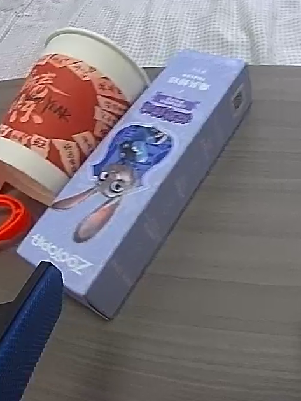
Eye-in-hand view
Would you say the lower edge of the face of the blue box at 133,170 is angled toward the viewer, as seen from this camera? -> Yes
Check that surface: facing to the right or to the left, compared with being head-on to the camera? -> Left
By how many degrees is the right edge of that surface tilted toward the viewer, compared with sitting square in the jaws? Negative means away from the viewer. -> 11
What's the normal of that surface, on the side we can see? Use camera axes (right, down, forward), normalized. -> [-0.26, -0.55, -0.80]
